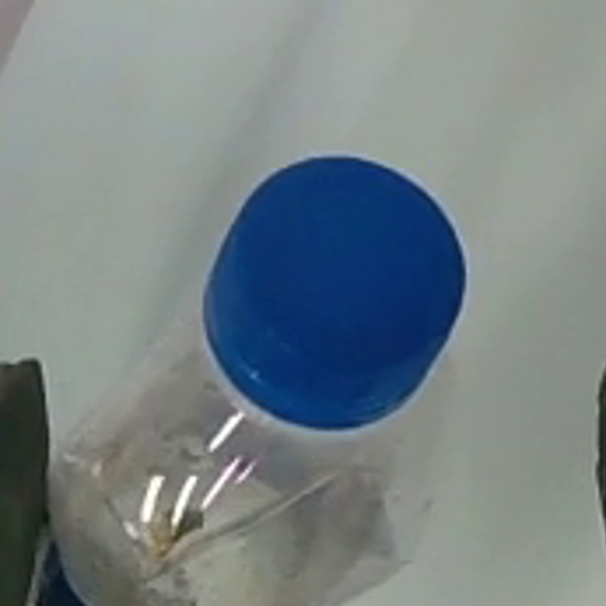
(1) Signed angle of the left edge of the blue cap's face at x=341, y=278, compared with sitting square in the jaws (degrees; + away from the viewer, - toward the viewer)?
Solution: -6
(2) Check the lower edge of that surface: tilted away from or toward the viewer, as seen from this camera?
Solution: Toward
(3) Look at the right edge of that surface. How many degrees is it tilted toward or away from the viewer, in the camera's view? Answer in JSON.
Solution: {"direction": "away", "degrees": 6}
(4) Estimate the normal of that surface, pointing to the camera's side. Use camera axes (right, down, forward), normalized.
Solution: x=0.08, y=-0.37, z=-0.92
